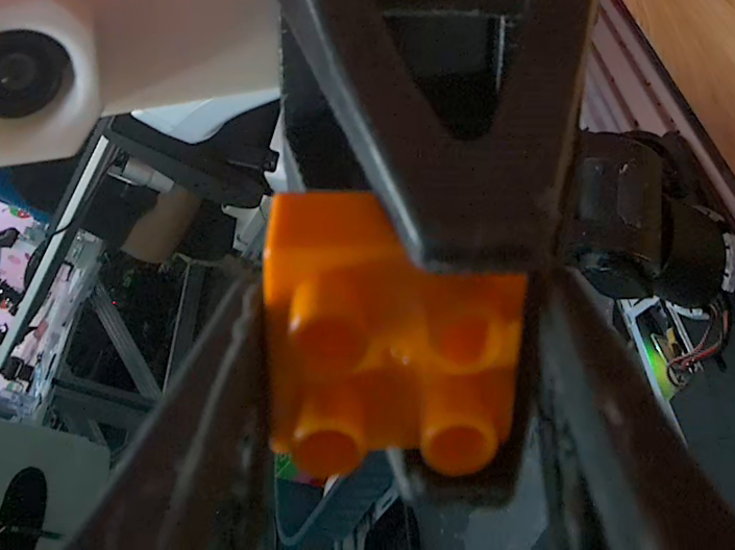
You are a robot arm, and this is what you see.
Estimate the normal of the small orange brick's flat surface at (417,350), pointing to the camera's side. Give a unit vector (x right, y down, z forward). [-0.02, 0.47, -0.88]
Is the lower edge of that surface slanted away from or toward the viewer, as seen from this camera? Away
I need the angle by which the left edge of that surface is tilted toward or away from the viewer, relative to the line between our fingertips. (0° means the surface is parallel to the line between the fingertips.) Toward by 2°
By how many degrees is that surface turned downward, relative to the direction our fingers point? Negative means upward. -25
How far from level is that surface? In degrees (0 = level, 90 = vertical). 76°
